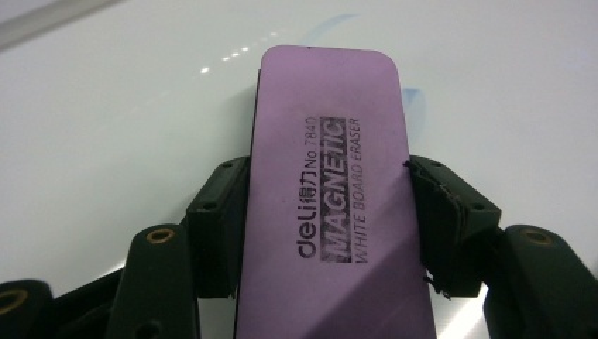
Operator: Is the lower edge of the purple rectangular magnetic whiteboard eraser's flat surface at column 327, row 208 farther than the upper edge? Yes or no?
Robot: no
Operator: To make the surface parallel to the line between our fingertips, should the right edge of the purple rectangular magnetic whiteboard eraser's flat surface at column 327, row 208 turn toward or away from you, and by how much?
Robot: turn it 4° toward me
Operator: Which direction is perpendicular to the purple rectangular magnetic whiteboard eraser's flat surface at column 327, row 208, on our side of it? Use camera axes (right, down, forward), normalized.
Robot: (0.07, -0.39, -0.92)
